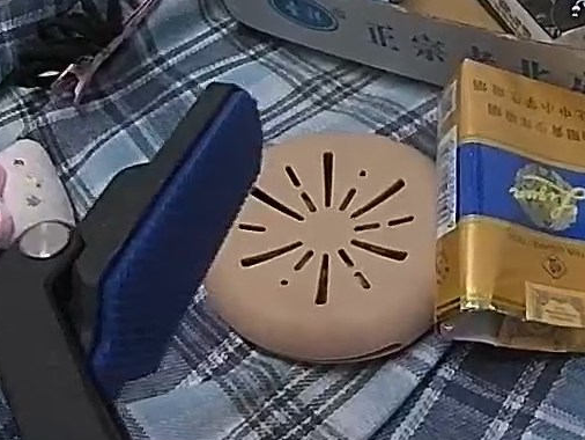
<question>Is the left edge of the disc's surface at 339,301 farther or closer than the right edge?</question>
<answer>Farther</answer>
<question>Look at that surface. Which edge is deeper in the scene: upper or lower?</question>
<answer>Upper</answer>
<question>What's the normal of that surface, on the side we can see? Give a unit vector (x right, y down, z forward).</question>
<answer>[-0.30, -0.56, -0.77]</answer>
